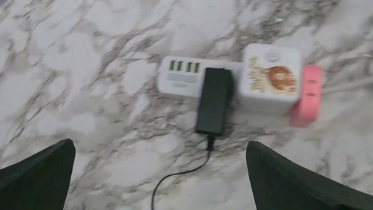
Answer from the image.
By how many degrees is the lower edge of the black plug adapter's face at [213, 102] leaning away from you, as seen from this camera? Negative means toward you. -10
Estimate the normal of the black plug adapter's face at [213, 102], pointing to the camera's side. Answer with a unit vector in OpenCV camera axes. x=-0.21, y=-0.16, z=-0.96
